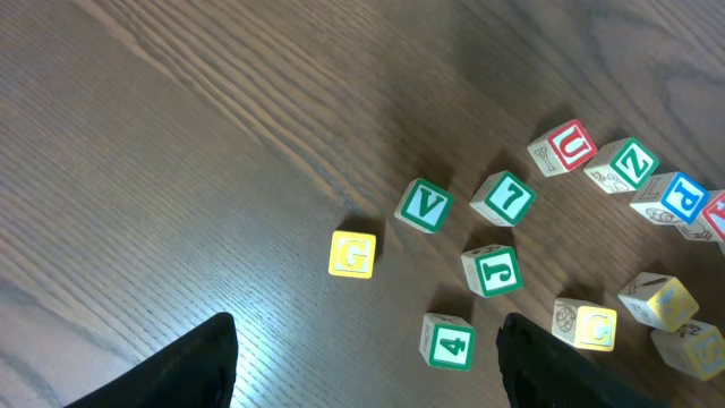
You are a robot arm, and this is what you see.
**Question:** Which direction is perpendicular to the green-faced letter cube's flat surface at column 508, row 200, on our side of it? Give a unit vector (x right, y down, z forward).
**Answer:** [0.06, -0.06, -1.00]

